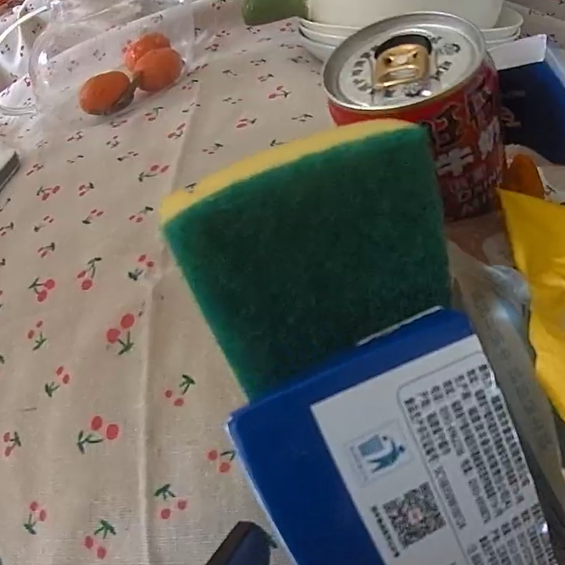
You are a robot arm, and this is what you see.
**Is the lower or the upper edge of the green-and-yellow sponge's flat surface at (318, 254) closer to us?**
The upper edge.

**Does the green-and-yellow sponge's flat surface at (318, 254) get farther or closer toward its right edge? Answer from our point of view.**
Farther.

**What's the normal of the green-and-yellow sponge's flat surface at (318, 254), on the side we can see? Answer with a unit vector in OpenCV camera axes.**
x=0.17, y=0.22, z=-0.96

